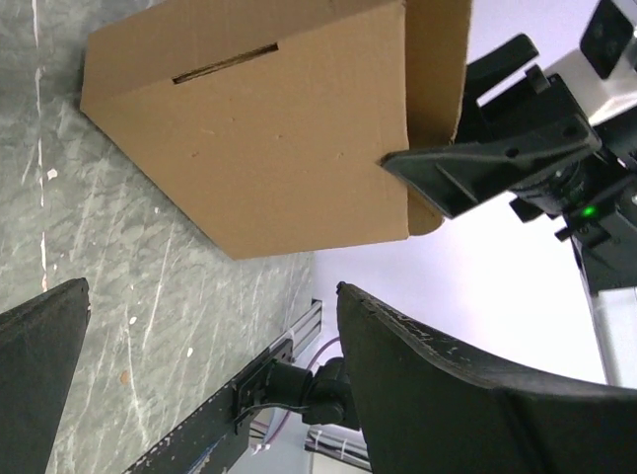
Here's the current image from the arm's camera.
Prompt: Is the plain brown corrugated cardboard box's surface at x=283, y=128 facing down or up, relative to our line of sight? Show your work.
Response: Normal (right, down, forward): x=0.01, y=0.90, z=-0.44
Result: down

